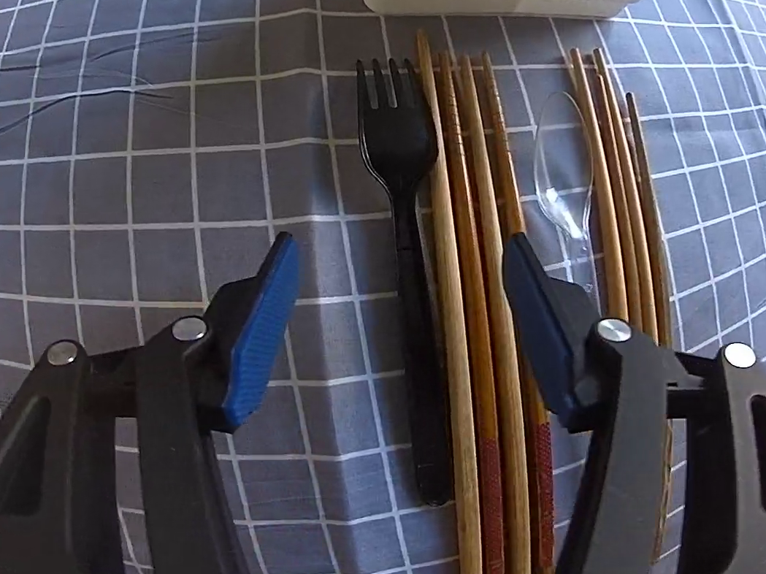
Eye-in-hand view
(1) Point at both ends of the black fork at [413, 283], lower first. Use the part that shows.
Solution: [437, 504] and [390, 57]
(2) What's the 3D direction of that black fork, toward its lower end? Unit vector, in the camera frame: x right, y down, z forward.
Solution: x=0.09, y=1.00, z=0.00
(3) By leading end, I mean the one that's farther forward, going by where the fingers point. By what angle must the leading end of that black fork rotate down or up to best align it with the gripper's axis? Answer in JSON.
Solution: {"turn": "down", "degrees": 55}
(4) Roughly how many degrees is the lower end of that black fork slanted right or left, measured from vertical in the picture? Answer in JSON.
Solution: {"direction": "right", "degrees": 6}
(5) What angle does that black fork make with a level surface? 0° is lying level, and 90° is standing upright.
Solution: 1°.
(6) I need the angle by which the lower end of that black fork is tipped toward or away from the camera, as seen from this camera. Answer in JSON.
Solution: {"direction": "none", "degrees": 0}
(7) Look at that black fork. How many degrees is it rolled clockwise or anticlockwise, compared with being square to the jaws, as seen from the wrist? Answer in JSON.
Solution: {"direction": "anticlockwise", "degrees": 7}
